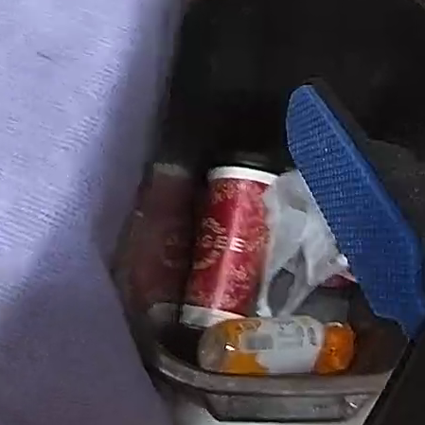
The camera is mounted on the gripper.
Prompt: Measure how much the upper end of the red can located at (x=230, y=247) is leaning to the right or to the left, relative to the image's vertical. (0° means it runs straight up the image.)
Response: 10 deg right

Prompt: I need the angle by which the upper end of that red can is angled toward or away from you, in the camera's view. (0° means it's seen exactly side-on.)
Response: 4 deg away

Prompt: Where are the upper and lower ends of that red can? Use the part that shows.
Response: (x=243, y=164) and (x=213, y=329)

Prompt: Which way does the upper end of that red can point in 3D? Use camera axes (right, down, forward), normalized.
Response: (0.14, -0.98, 0.13)

